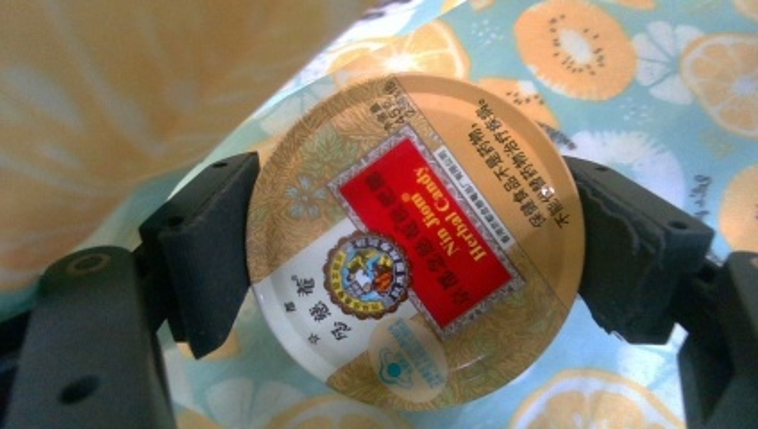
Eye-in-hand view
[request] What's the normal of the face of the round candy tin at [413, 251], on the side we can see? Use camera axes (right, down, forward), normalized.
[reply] x=-0.01, y=-0.01, z=-1.00
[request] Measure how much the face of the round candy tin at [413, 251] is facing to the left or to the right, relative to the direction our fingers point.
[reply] 1 degree left
